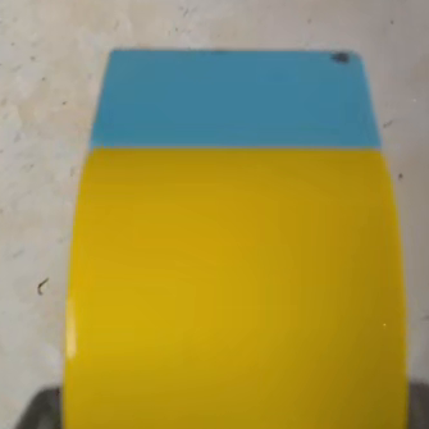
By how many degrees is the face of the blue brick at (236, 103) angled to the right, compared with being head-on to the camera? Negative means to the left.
1

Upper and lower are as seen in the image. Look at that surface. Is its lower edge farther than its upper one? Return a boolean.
false

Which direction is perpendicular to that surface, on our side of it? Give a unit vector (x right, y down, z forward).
x=0.00, y=-0.75, z=-0.66

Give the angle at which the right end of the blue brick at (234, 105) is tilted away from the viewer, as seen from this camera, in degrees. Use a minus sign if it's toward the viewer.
2

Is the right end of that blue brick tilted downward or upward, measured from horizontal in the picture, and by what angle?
upward by 1°

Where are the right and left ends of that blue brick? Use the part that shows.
(379, 102) and (89, 107)

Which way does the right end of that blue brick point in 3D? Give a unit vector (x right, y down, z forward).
x=1.00, y=-0.01, z=0.01

